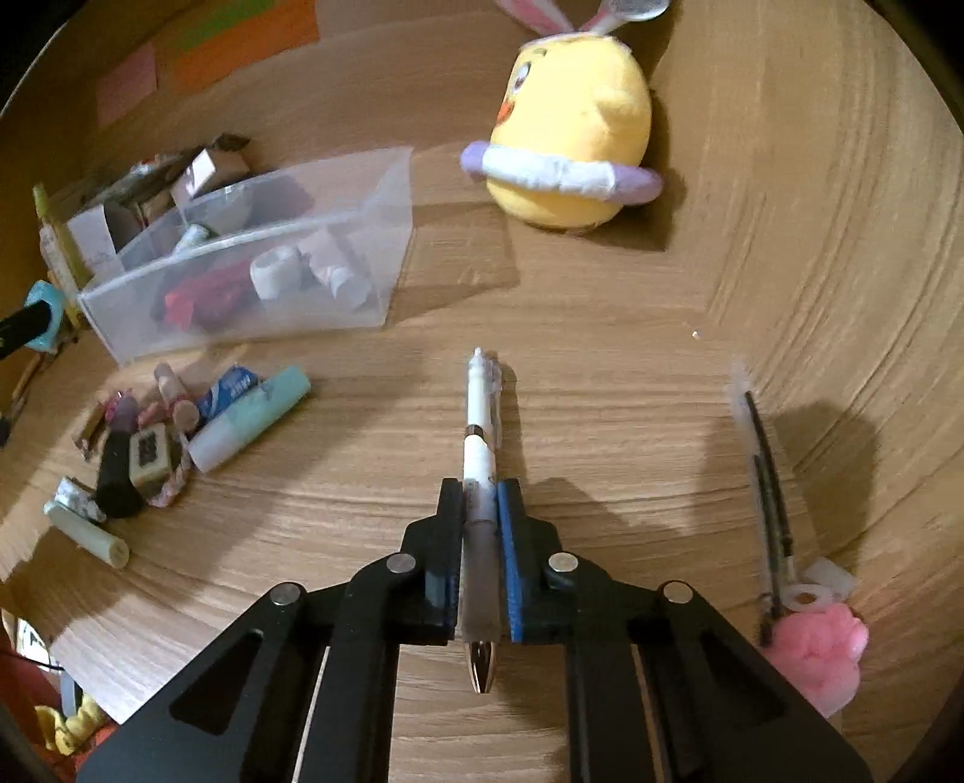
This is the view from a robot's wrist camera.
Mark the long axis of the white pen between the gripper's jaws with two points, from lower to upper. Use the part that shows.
column 480, row 692 and column 482, row 348

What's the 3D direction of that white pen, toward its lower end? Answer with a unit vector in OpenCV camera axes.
(0.00, 0.60, -0.80)

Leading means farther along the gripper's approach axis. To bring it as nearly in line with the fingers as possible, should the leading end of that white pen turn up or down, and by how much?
Turn it down by 24 degrees

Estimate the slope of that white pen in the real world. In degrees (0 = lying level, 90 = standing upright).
11 degrees

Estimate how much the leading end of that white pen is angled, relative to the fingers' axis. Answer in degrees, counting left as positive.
-1

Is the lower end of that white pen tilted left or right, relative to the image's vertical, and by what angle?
0 degrees

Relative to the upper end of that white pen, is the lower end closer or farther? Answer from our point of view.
Closer

